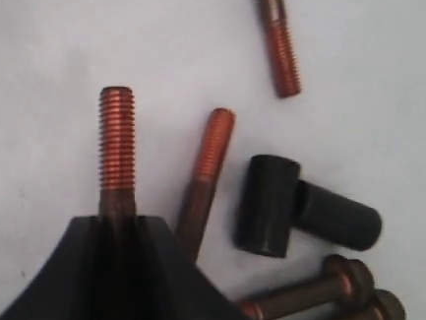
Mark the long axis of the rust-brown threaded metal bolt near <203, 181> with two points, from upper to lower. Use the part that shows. <223, 108> and <182, 256>
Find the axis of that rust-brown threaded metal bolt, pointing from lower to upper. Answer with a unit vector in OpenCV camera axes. [0.26, -0.93, 0.25]
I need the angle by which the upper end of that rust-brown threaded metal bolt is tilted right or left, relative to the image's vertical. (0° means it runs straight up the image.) Right by 16°.
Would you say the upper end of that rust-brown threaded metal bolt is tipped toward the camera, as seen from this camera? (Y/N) N
